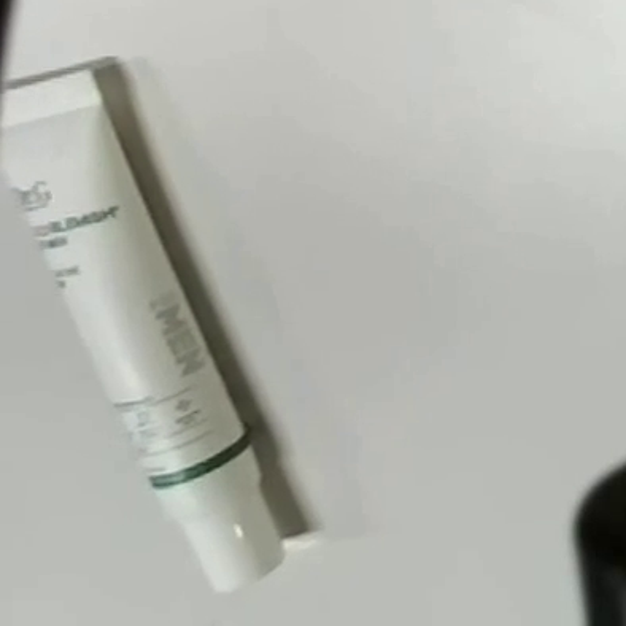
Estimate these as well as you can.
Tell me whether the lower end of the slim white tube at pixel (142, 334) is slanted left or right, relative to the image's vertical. Right
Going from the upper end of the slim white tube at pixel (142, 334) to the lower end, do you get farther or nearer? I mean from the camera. Farther
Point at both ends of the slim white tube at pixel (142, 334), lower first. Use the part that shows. (252, 580) and (28, 82)
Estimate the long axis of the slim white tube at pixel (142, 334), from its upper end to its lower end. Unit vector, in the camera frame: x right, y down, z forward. x=0.36, y=0.90, z=0.22
